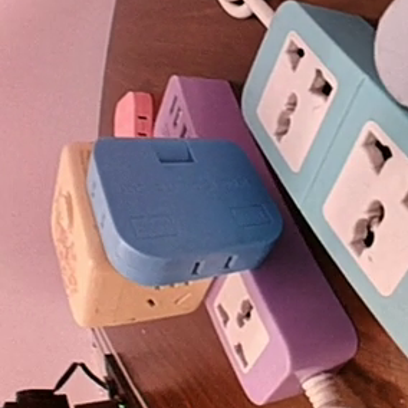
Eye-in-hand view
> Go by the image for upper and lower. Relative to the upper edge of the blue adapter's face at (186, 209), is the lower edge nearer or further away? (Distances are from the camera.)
Nearer.
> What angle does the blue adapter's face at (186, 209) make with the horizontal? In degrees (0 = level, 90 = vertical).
88°.
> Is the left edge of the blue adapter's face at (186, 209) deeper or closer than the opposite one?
Closer.
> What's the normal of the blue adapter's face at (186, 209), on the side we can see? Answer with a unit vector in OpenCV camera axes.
(0.30, -0.67, -0.68)
